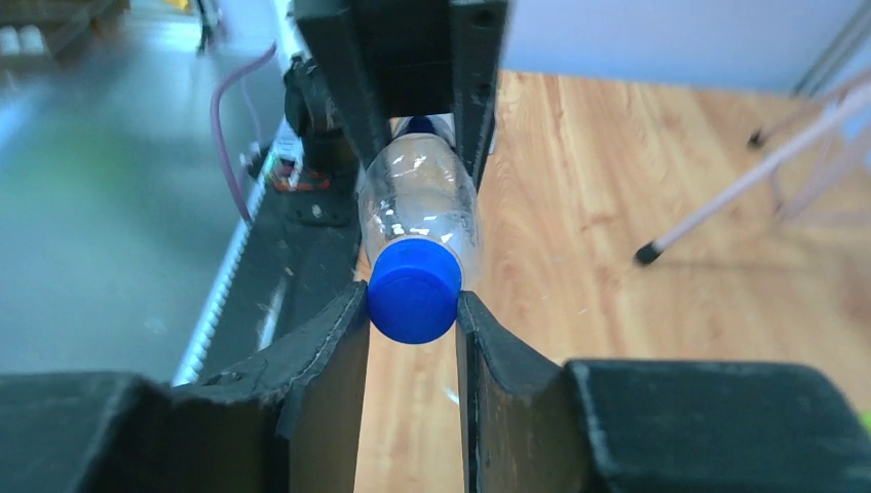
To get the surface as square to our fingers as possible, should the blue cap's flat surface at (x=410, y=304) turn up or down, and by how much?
Turn it 32° down
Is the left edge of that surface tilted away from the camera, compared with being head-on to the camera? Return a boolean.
True
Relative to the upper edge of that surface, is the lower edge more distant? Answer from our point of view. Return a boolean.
True
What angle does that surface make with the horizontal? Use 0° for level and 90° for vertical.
57°
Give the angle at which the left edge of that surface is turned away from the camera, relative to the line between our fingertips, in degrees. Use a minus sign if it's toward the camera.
4
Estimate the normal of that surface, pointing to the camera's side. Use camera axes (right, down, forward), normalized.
x=-0.07, y=0.32, z=-0.94
